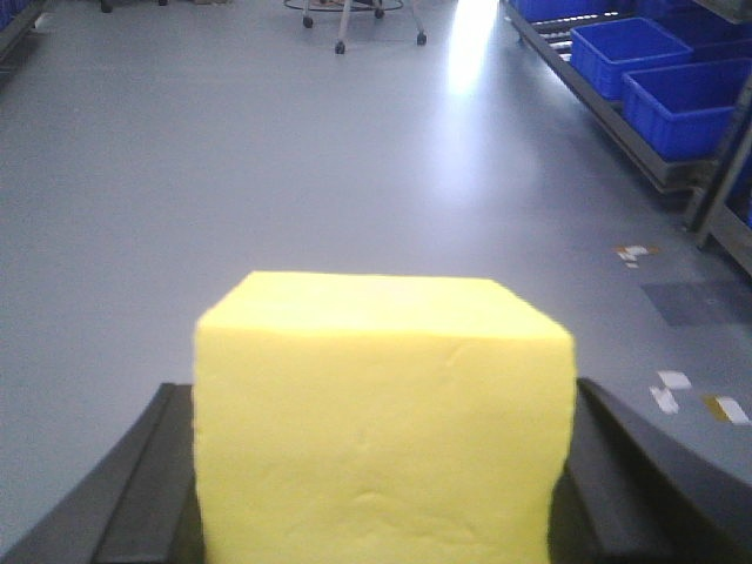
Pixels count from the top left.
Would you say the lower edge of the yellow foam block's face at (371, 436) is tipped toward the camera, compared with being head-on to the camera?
Nope.
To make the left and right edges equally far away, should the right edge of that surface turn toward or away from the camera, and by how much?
Turn it 1 degree toward the camera.
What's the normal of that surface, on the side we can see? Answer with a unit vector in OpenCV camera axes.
x=0.02, y=0.23, z=-0.97
